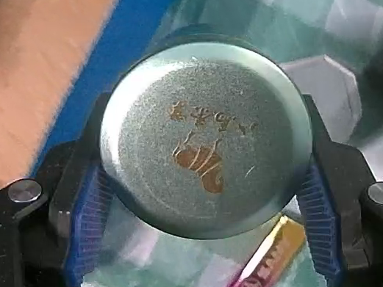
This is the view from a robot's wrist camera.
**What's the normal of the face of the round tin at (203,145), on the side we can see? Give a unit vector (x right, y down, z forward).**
[-0.06, 0.11, -0.99]

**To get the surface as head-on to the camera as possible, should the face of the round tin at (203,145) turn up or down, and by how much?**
turn it 7 deg up

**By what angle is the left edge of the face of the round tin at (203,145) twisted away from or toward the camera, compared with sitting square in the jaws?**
2 deg away from the camera

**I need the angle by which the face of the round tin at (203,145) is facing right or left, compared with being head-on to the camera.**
2 deg left

